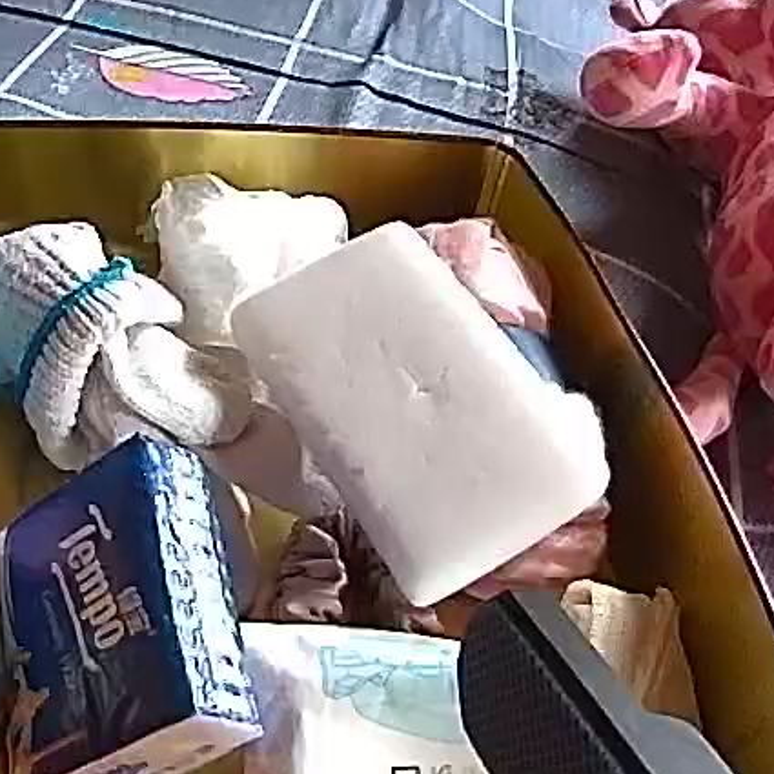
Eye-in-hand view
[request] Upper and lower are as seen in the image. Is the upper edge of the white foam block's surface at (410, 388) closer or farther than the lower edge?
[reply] Farther
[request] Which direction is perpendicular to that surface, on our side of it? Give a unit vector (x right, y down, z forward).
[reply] x=0.02, y=-0.52, z=-0.85
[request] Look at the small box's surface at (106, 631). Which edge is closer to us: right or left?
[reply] The right edge
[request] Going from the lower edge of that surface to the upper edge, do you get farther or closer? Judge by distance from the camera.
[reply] Farther
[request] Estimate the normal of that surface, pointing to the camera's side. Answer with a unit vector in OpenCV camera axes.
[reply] x=-0.47, y=-0.41, z=-0.78
